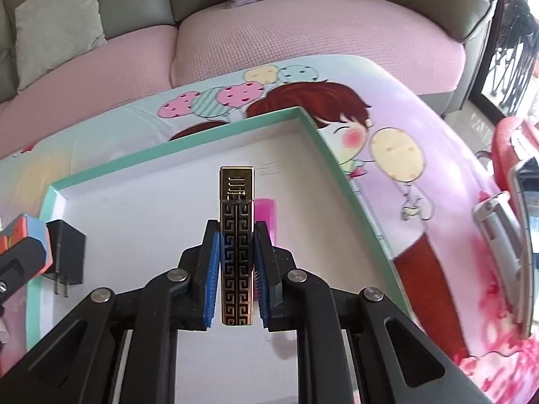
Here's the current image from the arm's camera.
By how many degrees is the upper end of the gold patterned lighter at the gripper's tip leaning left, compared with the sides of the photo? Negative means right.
1
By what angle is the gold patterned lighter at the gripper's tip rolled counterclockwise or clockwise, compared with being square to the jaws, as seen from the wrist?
1° counterclockwise
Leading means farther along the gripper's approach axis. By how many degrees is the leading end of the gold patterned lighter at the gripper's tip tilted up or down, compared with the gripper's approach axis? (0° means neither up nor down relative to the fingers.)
67° up
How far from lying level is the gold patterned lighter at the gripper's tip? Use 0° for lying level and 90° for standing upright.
33°
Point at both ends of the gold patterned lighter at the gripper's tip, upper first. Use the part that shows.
column 235, row 166 and column 237, row 325
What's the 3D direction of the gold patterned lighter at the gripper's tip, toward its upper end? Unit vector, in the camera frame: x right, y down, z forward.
x=-0.02, y=-1.00, z=-0.02
